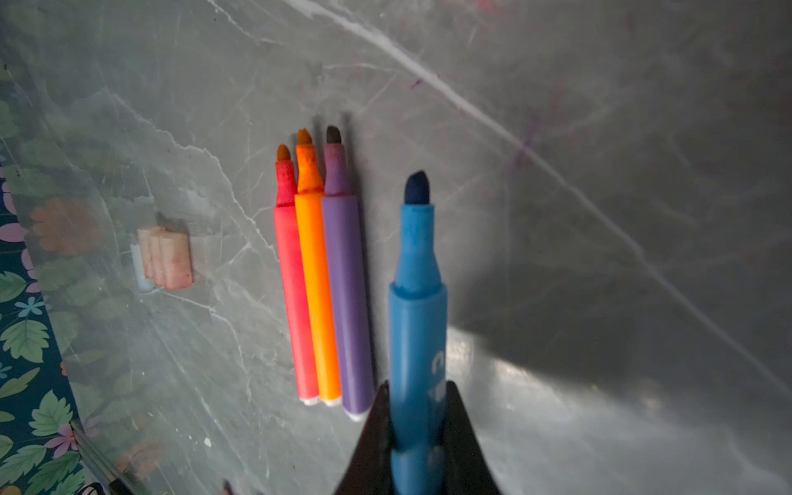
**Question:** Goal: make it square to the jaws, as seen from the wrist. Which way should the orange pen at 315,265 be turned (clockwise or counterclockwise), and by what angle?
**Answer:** Turn it clockwise by 3 degrees

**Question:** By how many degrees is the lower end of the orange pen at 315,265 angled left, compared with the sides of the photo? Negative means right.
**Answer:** -6

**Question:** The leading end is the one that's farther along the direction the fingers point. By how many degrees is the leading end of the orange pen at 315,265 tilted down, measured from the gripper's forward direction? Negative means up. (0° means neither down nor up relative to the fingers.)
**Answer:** -73

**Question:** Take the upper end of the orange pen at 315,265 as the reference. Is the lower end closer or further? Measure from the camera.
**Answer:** Further

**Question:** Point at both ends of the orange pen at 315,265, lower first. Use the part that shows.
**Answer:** 330,406 and 302,129

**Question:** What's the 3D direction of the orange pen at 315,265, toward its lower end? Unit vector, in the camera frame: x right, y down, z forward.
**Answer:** (0.06, 0.98, 0.19)

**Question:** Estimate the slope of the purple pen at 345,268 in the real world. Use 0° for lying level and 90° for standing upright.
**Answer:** 1 degree

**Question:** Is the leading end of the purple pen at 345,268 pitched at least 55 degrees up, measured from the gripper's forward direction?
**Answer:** Yes

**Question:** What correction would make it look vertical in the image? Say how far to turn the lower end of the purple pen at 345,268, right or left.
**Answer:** Turn it left by 5 degrees

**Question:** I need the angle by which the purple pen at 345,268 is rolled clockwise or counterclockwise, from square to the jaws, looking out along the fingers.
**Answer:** Counterclockwise by 3 degrees

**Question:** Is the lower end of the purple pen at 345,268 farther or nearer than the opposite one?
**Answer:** Farther

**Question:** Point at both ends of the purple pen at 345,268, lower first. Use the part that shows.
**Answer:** 360,420 and 332,126

